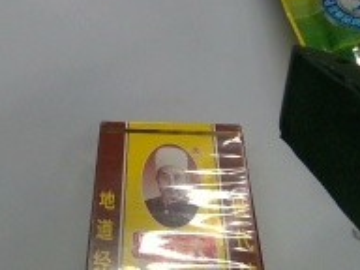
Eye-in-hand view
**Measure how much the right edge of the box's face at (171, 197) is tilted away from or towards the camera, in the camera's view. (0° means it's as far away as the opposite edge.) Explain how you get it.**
Normal (right, down, forward): [0.08, -0.51, -0.86]
Result: away from the camera by 4°

